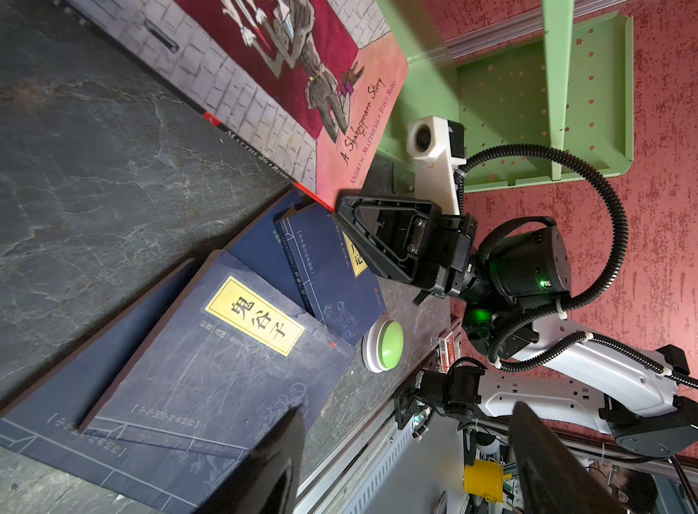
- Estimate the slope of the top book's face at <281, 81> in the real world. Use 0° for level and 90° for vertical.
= 5°
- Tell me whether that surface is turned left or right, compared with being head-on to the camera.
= Right
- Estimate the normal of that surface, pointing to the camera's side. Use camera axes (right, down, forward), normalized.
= x=0.76, y=0.07, z=-0.64
